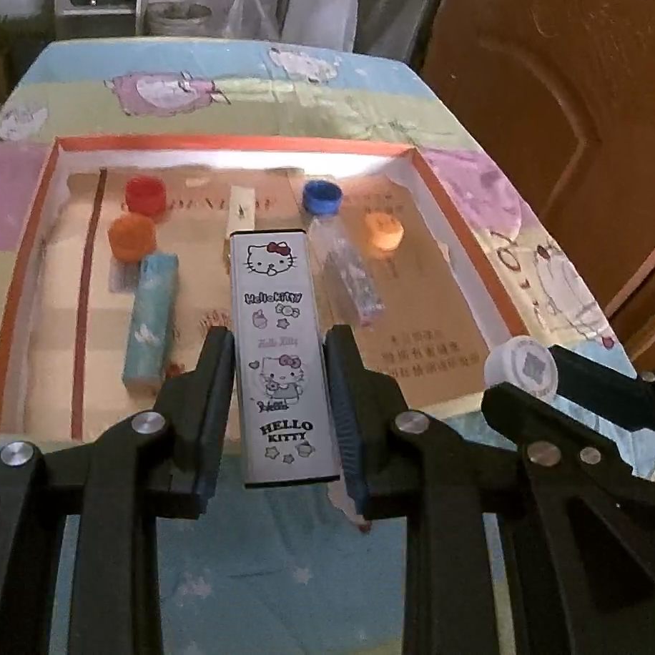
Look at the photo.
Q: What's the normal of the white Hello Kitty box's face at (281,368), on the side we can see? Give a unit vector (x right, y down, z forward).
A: x=0.17, y=-0.37, z=-0.91
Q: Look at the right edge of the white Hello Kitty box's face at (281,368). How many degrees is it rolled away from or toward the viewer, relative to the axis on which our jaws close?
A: 4 degrees away from the viewer
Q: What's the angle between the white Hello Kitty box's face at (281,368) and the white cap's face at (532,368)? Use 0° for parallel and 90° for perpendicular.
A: 9 degrees
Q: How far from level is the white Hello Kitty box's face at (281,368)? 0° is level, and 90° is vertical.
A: 12 degrees
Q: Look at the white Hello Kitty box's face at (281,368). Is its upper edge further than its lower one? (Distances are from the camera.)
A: Yes
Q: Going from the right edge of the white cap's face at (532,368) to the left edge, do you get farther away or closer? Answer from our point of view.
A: Closer
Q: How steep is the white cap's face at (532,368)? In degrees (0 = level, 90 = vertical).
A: 9 degrees
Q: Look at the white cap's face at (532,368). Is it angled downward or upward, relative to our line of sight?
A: Upward
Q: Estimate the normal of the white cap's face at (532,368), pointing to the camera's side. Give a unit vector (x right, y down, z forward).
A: x=0.31, y=-0.40, z=-0.86
